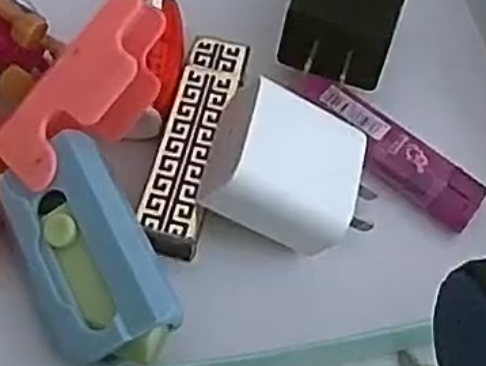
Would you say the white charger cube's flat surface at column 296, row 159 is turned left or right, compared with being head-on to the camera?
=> right
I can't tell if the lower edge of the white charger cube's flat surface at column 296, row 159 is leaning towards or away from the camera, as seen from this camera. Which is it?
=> towards the camera
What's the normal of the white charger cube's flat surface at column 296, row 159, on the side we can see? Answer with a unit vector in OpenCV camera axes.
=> (0.49, -0.31, -0.81)
